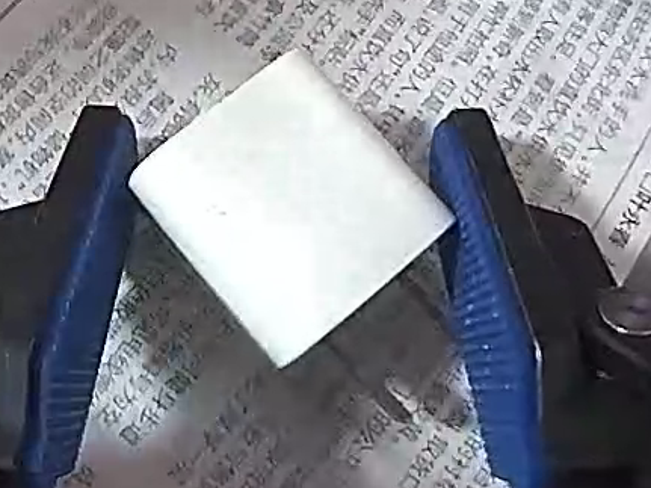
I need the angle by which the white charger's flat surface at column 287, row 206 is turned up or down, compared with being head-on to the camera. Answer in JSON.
{"direction": "up", "degrees": 12}

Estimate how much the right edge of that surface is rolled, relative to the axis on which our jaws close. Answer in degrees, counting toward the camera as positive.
1

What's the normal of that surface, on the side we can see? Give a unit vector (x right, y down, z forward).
(0.02, -0.17, -0.99)

